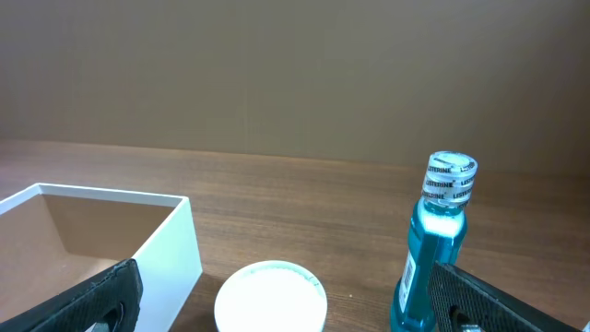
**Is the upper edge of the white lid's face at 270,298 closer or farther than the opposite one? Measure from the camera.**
farther

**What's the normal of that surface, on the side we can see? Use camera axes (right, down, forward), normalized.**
x=0.01, y=-0.88, z=-0.47

